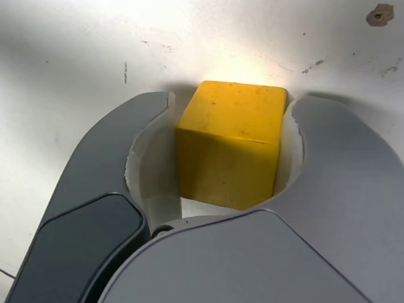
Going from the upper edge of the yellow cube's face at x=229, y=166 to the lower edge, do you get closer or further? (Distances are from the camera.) further
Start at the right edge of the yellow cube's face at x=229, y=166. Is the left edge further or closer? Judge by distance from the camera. further
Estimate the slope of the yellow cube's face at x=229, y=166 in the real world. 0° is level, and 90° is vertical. 8 degrees
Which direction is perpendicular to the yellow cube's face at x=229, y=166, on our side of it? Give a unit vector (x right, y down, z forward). [-0.28, 0.54, -0.80]
